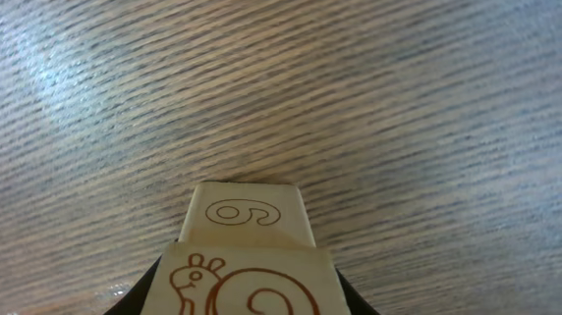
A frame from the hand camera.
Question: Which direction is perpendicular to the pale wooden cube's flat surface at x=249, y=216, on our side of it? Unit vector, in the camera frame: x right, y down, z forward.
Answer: x=0.09, y=-0.87, z=-0.48

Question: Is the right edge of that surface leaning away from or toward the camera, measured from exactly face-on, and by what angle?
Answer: 5° away

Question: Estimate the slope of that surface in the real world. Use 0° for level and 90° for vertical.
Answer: 84°

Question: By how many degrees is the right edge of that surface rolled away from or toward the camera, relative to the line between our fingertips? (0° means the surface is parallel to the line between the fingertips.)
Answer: 2° away

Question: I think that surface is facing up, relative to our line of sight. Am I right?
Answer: yep

